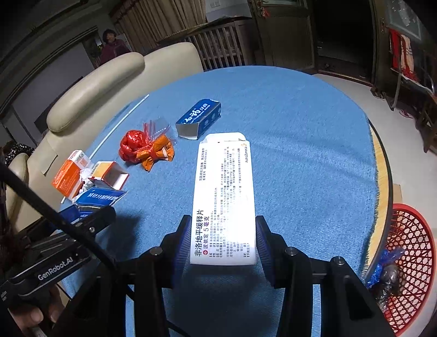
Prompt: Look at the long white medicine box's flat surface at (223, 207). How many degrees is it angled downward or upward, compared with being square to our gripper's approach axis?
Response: 44 deg up.

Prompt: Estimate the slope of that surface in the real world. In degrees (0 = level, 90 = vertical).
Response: 13 deg.

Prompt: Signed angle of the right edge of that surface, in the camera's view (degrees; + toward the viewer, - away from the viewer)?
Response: 7

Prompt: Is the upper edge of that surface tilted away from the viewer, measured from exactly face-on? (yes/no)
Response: Yes.

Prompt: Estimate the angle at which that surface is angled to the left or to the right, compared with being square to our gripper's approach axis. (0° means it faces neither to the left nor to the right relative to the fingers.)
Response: 11 deg left.

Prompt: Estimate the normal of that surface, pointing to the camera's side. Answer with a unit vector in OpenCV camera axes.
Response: [-0.14, -0.51, -0.85]

